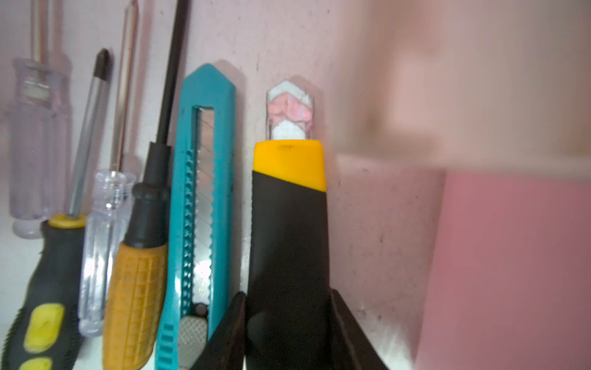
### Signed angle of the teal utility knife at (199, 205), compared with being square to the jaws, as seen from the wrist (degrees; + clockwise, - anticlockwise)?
6

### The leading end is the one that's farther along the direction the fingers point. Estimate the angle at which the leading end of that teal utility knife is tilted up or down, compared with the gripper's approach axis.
66 degrees up

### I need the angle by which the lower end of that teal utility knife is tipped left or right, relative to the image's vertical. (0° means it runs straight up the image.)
4 degrees left

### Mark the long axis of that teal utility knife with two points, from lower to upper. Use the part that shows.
(188, 368) and (208, 63)

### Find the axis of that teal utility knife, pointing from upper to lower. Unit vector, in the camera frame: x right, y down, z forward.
x=-0.09, y=0.99, z=0.05

